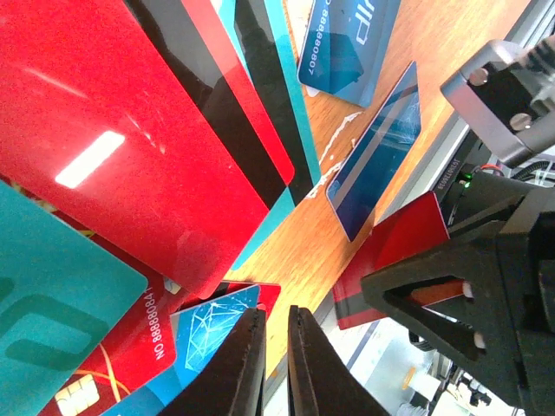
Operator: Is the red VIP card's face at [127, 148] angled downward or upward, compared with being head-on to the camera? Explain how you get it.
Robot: Normal (right, down, forward): (0.75, 0.33, -0.57)
Result: down
